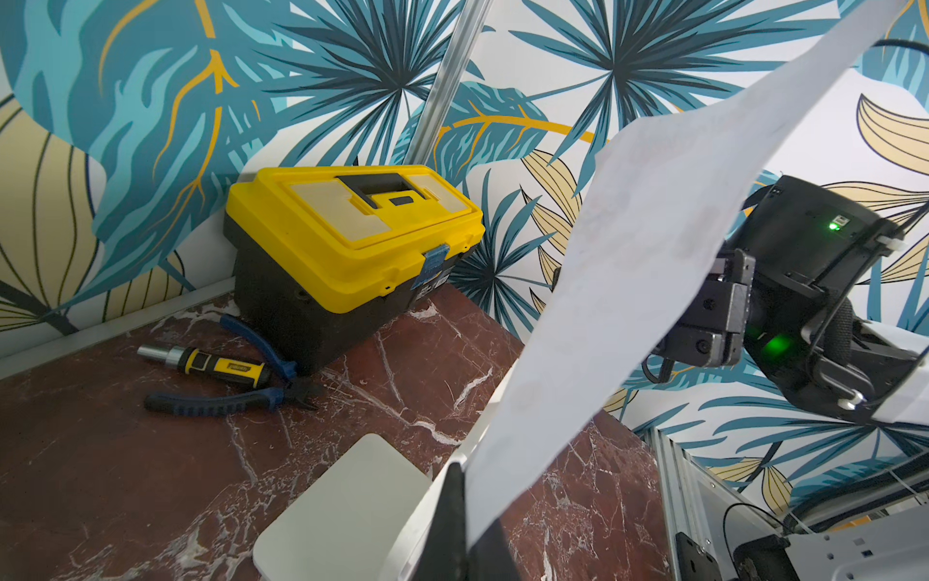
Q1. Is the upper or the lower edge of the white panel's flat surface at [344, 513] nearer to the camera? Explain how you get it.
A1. Normal (right, down, forward): (0.49, -0.70, -0.52)
Result: Lower.

